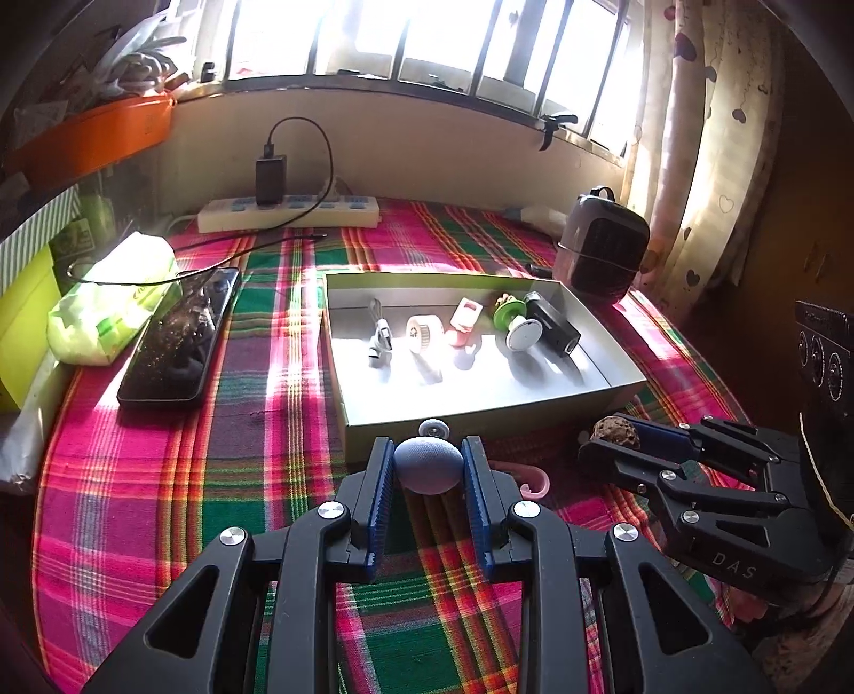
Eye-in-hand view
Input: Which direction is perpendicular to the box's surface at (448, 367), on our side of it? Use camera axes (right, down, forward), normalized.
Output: (0.20, -0.73, -0.65)
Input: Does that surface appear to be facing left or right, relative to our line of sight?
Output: right
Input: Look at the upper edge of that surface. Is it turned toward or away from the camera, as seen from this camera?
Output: away from the camera
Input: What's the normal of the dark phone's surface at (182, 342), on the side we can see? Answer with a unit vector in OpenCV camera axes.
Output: (0.20, -0.72, -0.66)
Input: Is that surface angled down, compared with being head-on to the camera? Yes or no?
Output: no
